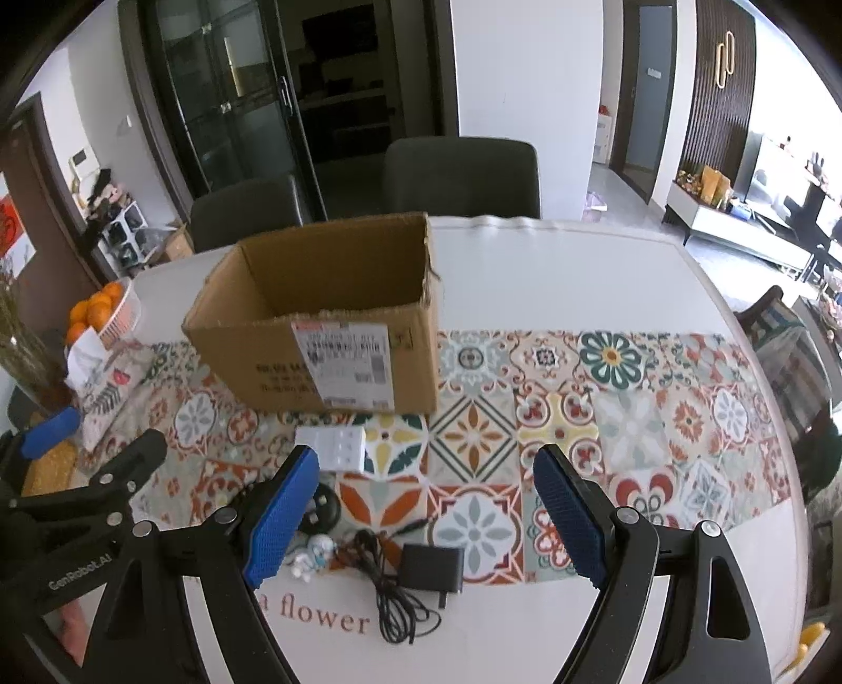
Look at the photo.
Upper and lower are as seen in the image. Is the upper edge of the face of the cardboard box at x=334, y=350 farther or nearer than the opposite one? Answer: nearer
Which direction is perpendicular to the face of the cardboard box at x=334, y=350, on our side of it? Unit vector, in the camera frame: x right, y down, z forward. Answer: [-0.02, 0.77, -0.64]
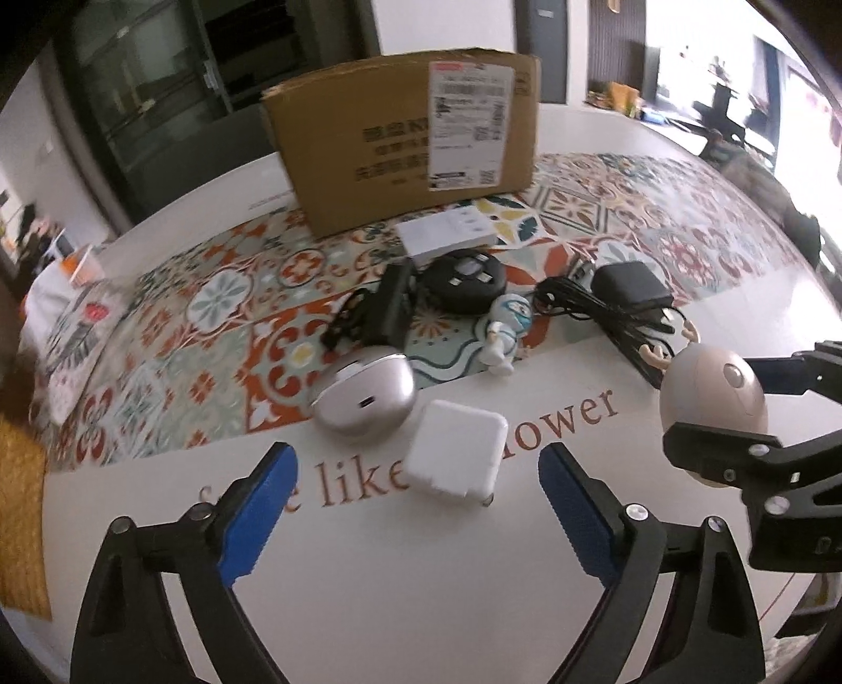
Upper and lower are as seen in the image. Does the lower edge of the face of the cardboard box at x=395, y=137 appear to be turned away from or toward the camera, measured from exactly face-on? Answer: away
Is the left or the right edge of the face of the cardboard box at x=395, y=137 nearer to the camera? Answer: left
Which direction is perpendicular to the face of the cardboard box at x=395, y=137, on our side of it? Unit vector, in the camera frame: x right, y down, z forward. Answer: [0.29, 0.79, -0.54]
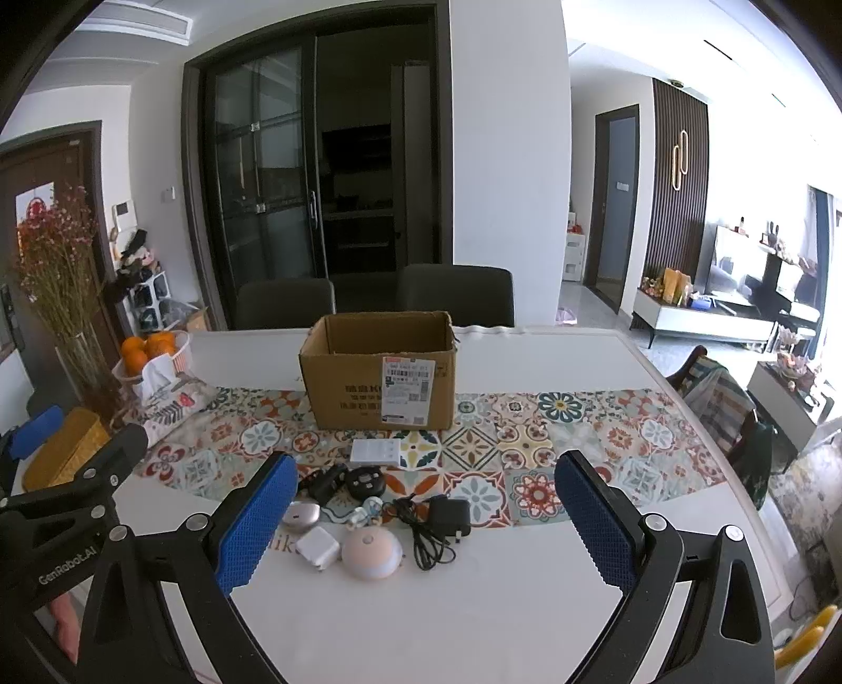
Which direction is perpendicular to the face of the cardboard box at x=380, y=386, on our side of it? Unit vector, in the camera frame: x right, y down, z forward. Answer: [-0.01, 0.51, -0.86]
